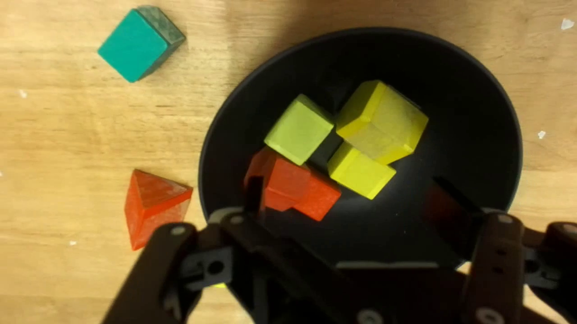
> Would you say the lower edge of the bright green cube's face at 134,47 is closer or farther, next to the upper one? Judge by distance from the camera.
farther
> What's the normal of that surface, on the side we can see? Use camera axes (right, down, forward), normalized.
(0.00, 0.46, -0.89)
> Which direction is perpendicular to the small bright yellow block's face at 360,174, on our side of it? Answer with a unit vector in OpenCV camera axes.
(0.01, 0.45, -0.89)
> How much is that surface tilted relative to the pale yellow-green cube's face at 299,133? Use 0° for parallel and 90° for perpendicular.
2 degrees
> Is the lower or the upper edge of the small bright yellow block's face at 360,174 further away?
lower
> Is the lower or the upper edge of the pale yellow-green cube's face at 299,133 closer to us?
upper
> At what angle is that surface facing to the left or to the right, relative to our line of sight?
3 degrees right
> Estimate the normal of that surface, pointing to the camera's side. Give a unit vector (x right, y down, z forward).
(0.02, 0.43, -0.90)
